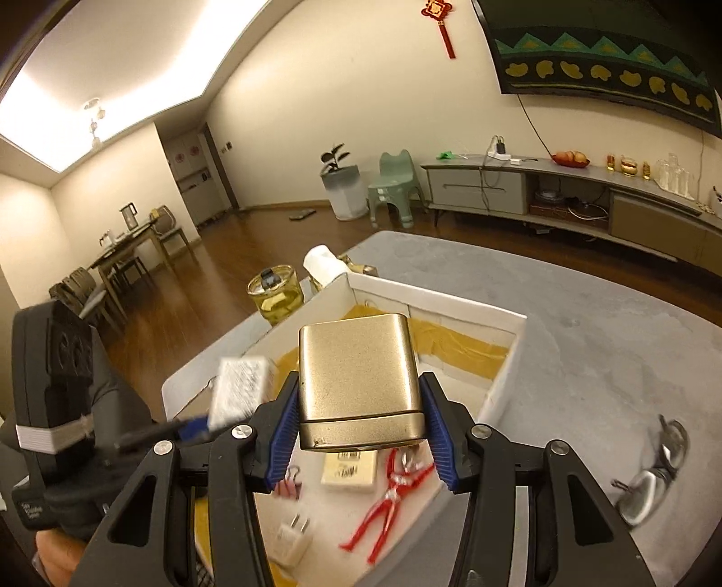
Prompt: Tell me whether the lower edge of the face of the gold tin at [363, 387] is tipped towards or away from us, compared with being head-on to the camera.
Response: Towards

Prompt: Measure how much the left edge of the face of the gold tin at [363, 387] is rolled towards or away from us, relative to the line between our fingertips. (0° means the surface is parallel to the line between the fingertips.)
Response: 7° away

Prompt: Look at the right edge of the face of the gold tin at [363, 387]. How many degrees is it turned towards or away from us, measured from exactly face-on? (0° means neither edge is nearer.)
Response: 6° towards

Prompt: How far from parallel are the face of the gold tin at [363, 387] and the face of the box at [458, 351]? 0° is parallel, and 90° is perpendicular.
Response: 78°

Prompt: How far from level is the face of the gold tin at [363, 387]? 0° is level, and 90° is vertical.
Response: 24°

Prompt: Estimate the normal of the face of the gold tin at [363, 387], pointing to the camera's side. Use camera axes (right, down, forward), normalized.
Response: [-0.11, -0.55, -0.83]

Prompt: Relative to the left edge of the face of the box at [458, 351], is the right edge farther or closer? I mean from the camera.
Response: Closer

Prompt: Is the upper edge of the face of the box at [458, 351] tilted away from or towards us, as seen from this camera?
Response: Towards

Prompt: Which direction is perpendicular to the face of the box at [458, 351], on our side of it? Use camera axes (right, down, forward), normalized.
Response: [-0.64, 0.56, -0.53]

